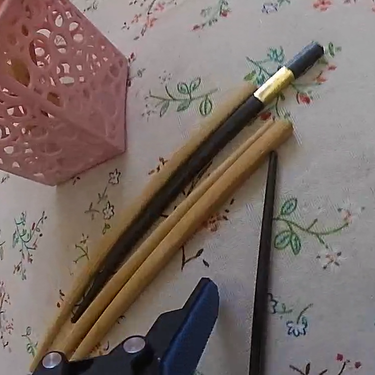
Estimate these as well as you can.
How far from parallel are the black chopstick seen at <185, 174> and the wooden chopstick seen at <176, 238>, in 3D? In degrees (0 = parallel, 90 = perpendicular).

1°

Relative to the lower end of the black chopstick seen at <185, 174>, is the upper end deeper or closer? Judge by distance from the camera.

Closer

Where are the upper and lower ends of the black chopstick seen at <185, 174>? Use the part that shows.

<321, 45> and <71, 321>

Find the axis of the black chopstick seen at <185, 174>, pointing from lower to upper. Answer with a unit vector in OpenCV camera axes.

(0.67, -0.72, -0.19)

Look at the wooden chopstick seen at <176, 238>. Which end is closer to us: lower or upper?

Upper

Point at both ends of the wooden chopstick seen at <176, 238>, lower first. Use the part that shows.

<76, 360> and <290, 123>

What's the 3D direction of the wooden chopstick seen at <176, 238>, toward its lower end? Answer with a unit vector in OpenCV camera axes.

(-0.68, 0.71, 0.19)

